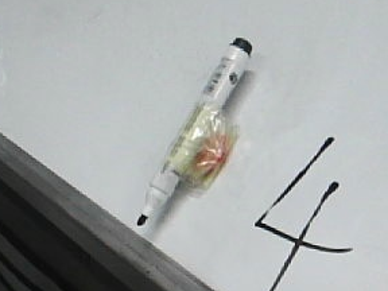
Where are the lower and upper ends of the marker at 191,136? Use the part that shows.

140,226 and 245,40

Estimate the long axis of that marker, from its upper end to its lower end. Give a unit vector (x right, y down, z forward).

x=-0.49, y=0.86, z=-0.16

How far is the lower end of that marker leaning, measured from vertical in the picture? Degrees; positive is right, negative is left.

-30

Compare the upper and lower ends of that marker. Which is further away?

the upper end

